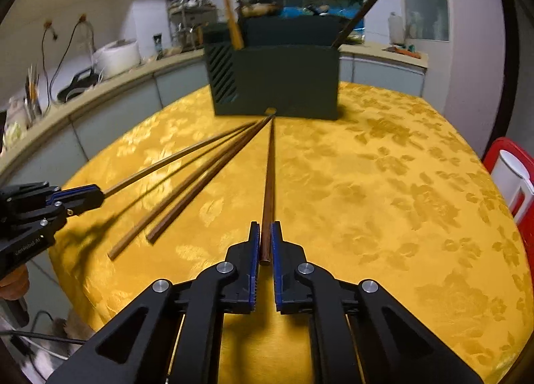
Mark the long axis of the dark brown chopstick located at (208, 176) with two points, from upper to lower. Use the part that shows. (272, 113) and (149, 242)
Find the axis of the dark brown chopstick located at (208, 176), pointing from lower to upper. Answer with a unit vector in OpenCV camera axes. (0.40, -0.64, 0.66)
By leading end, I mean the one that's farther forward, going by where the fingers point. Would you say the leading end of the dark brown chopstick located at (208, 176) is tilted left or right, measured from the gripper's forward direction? Right
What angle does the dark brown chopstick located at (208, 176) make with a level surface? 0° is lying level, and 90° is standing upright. 0 degrees
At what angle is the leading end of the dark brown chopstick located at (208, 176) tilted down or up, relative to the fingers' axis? Up by 26 degrees
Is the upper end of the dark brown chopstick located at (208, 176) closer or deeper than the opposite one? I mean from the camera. Deeper
